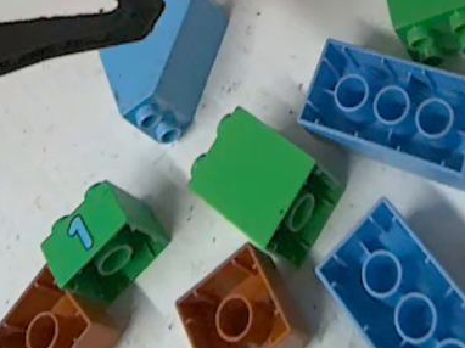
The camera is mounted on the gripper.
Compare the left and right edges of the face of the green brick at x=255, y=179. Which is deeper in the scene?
the left edge
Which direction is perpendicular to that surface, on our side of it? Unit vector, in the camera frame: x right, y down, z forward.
[-0.43, -0.29, -0.86]
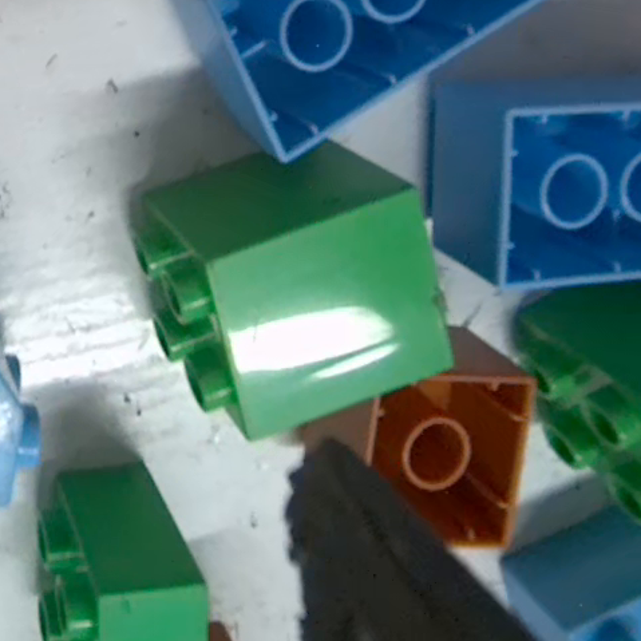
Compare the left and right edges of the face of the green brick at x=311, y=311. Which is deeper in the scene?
the right edge
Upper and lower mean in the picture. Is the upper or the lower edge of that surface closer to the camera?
the upper edge
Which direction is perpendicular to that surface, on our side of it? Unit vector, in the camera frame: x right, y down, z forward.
[0.46, 0.40, -0.80]
